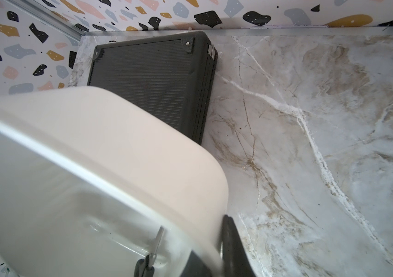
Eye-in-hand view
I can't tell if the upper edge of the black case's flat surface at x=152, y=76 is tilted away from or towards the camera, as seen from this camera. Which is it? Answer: away from the camera
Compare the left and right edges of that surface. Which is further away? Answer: the left edge
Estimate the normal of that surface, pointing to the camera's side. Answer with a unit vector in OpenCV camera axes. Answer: (-0.52, -0.11, -0.85)
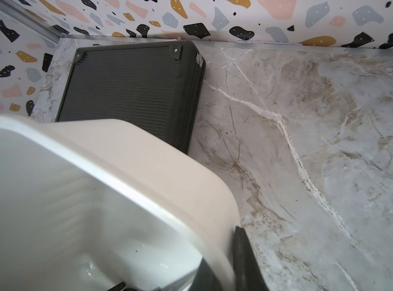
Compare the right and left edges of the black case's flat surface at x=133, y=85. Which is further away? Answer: the left edge
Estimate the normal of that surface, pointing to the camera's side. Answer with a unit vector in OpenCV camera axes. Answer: (-0.48, -0.16, -0.86)
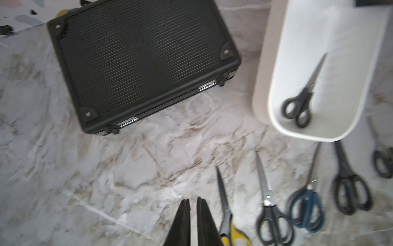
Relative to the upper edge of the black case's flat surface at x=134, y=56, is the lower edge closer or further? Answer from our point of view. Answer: closer
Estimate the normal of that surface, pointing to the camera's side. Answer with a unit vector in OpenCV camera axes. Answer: (0.03, -0.08, -1.00)
